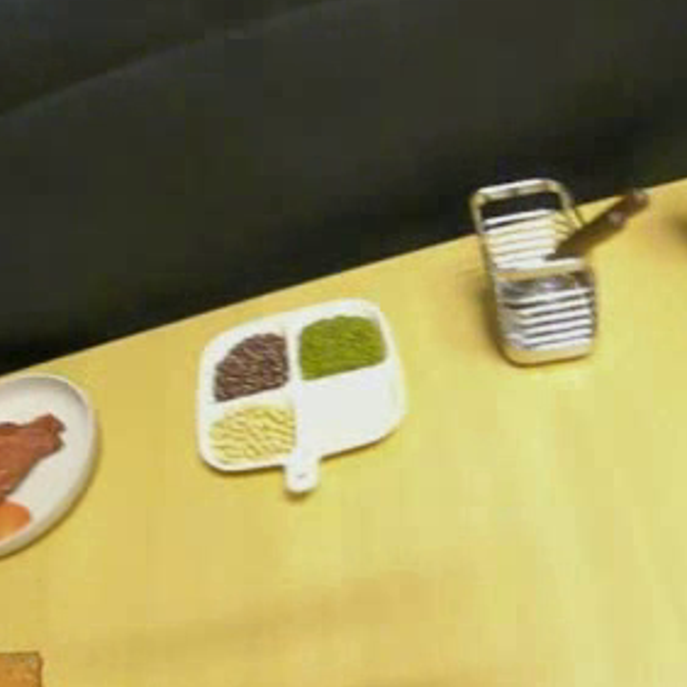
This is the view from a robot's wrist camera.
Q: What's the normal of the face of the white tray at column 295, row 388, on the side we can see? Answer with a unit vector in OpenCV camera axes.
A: x=-0.27, y=-0.70, z=-0.66
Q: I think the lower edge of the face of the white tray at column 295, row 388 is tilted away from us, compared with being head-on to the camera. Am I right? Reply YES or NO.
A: NO
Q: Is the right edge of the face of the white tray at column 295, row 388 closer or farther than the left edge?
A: Closer.
